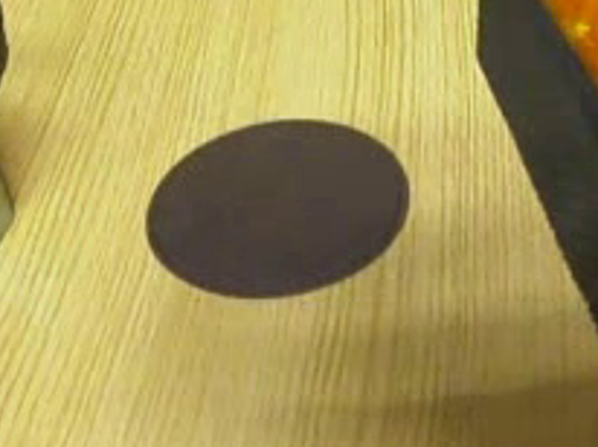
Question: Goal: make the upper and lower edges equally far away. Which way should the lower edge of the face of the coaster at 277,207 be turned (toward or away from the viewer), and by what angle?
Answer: Turn it away from the viewer by 27°.

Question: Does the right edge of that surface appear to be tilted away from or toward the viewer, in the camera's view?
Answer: Toward the viewer.

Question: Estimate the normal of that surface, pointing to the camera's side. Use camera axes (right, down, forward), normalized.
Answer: x=-0.30, y=-0.41, z=-0.86

